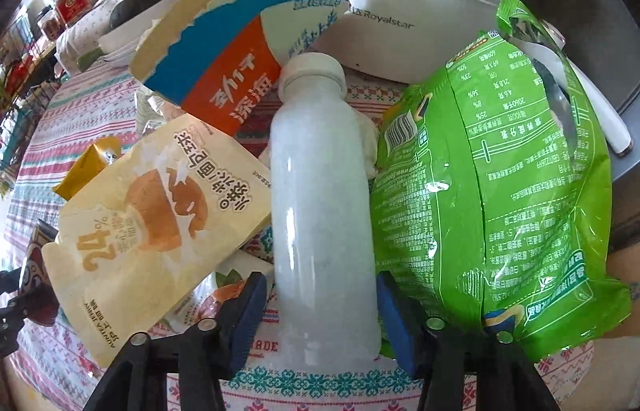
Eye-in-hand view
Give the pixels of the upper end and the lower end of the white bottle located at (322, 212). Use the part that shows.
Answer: (307, 53) and (336, 372)
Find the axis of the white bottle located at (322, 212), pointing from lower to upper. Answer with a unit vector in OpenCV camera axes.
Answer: (-0.09, -0.98, 0.19)
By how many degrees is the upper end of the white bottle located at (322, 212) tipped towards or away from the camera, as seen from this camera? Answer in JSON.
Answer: {"direction": "away", "degrees": 15}
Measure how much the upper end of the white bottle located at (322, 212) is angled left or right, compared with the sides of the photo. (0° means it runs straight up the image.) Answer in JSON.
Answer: {"direction": "left", "degrees": 5}
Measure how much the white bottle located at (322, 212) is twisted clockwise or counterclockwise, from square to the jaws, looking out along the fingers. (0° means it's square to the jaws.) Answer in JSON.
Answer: {"direction": "counterclockwise", "degrees": 6}
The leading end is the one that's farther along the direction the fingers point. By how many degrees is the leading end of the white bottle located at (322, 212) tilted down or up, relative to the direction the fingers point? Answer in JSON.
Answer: {"direction": "up", "degrees": 66}
